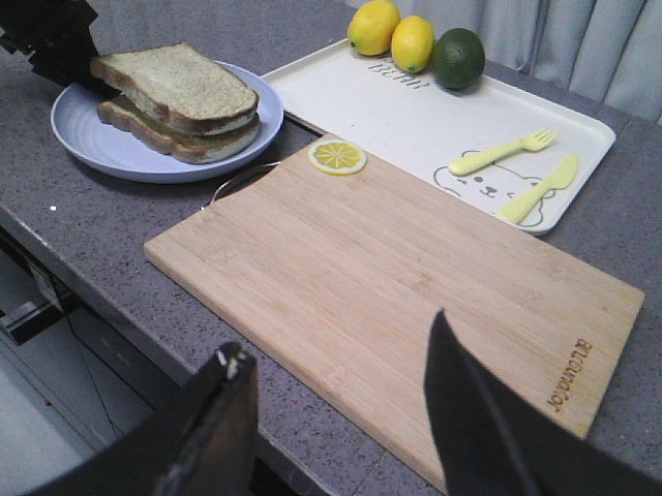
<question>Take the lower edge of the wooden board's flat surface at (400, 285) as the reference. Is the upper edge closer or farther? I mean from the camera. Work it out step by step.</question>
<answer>Normal (right, down, forward): [0.10, -0.70, -0.71]
Result: Farther</answer>
